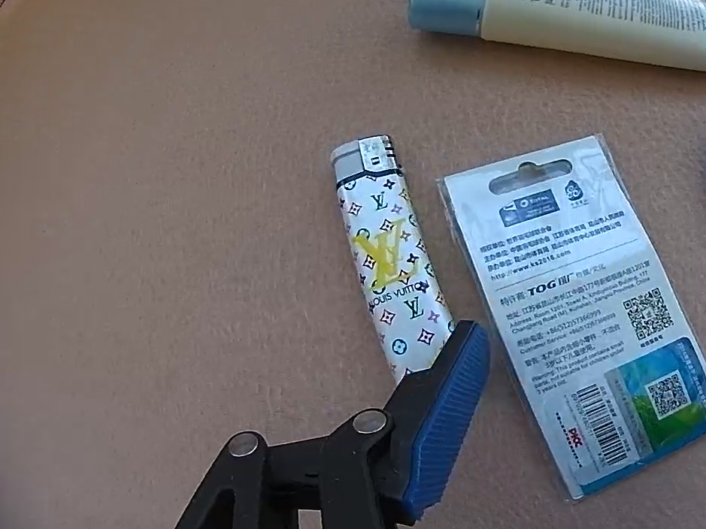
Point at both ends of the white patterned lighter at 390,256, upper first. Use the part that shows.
363,138 and 426,371
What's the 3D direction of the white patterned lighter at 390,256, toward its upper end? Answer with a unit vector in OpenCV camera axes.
[-0.22, -0.91, 0.34]
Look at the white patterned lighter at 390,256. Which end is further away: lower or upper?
Upper.
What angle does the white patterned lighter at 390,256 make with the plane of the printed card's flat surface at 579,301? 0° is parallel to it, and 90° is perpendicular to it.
0 degrees.
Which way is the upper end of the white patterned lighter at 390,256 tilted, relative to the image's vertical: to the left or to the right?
Left.
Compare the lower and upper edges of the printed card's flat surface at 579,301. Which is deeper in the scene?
Upper.
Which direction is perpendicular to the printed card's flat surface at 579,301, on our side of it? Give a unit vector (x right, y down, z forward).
[-0.29, -0.28, -0.92]
